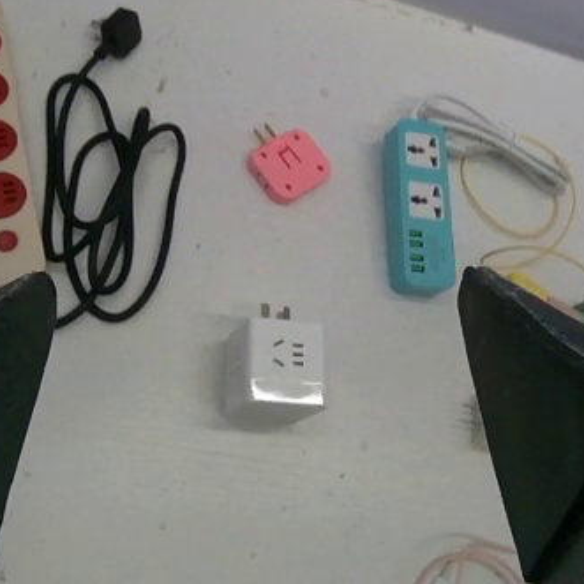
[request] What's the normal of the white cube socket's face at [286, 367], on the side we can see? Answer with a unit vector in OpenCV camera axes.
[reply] x=0.35, y=-0.32, z=-0.88
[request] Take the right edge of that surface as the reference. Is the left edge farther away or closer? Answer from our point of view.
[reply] Closer
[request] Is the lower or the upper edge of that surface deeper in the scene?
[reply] The upper edge
